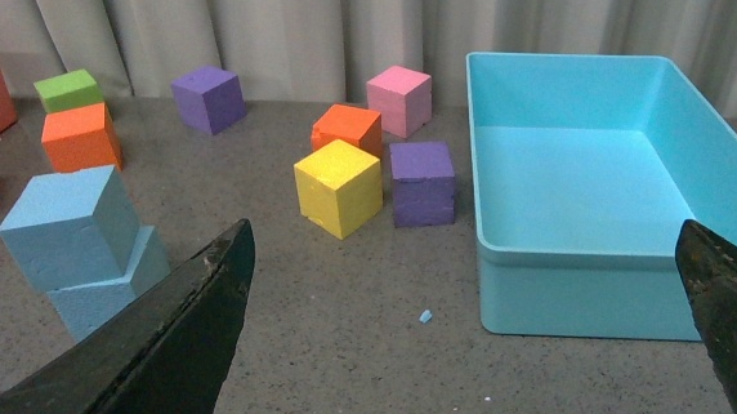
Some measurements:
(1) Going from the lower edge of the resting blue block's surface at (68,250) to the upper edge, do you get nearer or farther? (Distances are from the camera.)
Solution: Nearer.
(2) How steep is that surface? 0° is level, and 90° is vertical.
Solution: 88°.
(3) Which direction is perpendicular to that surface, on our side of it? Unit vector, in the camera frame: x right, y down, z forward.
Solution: [0.17, 0.65, -0.74]
